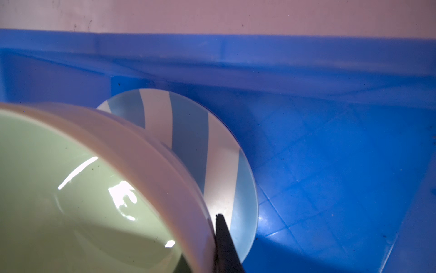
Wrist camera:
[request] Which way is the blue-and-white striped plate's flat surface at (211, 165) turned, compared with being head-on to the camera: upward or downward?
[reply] down
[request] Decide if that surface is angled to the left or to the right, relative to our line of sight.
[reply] left
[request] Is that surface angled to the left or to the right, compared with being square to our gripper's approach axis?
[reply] left
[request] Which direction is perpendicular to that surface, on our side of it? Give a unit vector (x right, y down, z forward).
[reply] (-0.24, 0.25, -0.94)
